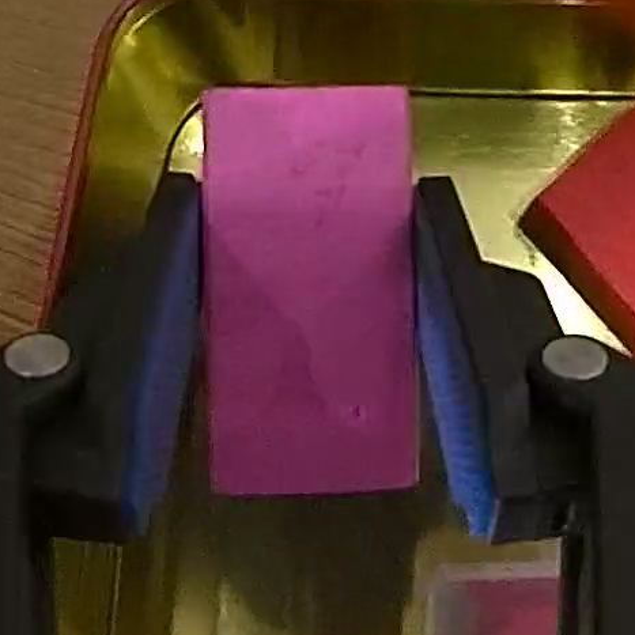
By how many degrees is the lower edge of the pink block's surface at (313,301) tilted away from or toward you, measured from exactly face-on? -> Away by 4 degrees
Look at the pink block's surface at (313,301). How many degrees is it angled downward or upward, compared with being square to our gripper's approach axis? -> Up by 35 degrees
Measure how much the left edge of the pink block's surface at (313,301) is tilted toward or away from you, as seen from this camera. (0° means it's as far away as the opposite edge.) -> Toward by 1 degree
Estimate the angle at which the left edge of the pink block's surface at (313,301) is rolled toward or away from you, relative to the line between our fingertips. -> 0 degrees
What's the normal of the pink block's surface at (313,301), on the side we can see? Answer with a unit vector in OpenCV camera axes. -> [0.02, 0.09, -1.00]
